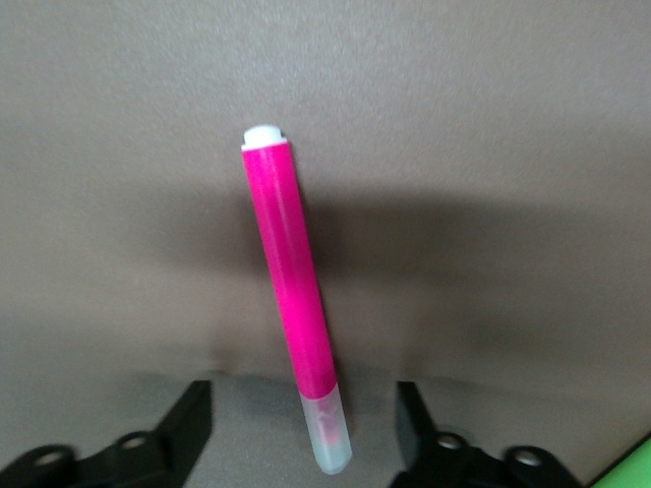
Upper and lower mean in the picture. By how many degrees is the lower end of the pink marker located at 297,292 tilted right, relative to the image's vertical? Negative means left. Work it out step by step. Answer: Ends: lower 341,472; upper 257,126
Result: 14
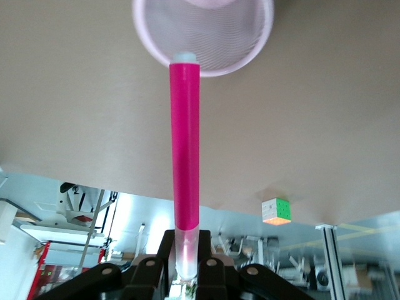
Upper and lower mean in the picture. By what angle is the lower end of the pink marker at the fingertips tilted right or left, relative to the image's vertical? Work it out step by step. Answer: Ends: lower 186,279; upper 185,52
Result: 0 deg
